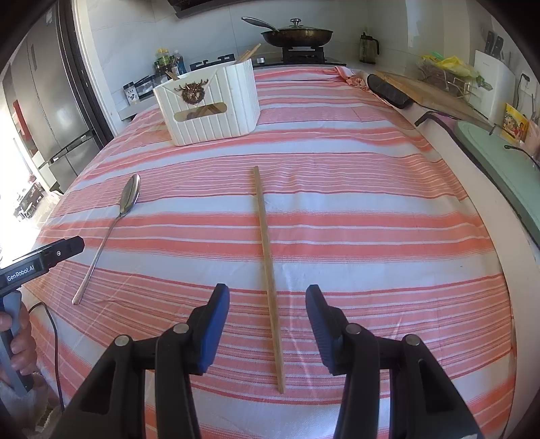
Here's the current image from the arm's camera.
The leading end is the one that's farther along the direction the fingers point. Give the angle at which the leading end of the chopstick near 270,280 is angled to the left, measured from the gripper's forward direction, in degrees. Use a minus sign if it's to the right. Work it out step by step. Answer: Ends: upper 257,166; lower 283,393
Axis, lower to upper (right, down, forward): (-0.10, -0.73, 0.68)
Fingers: (-0.02, -0.19, 0.98)
Result: 7
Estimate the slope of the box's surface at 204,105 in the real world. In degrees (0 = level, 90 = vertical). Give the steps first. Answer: Normal (right, down, forward): (-0.08, 0.76, -0.65)
Up: (-0.12, -0.65, -0.75)
Result: 90°
